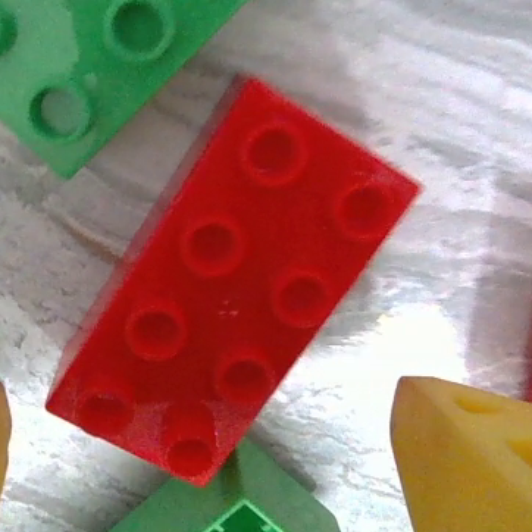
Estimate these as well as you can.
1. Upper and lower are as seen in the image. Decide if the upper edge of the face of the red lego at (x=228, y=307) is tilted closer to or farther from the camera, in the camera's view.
closer
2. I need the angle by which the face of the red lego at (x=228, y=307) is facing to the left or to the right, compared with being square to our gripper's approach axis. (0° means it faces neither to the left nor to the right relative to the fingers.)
right by 2°
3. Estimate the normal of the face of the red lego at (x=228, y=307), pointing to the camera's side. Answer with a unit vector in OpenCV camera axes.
x=0.14, y=0.36, z=-0.92
